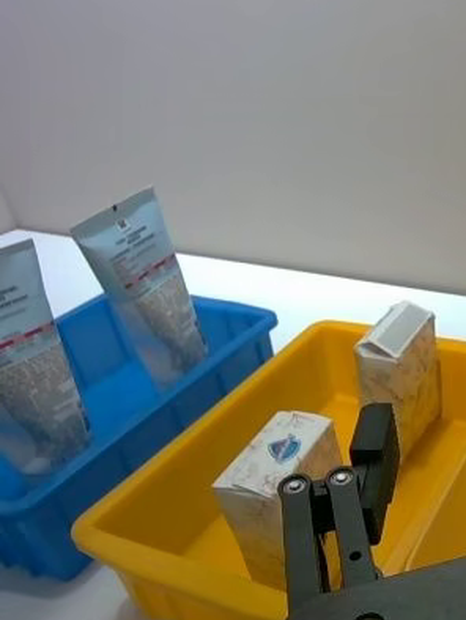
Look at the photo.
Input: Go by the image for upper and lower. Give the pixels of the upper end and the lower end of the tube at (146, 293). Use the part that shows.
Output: (102, 198) and (188, 380)
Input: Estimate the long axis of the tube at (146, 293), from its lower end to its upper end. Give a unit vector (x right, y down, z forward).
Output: [-0.20, -0.69, -0.70]
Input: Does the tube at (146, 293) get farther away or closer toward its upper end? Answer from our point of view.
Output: Closer
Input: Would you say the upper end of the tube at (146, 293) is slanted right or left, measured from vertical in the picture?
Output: Left
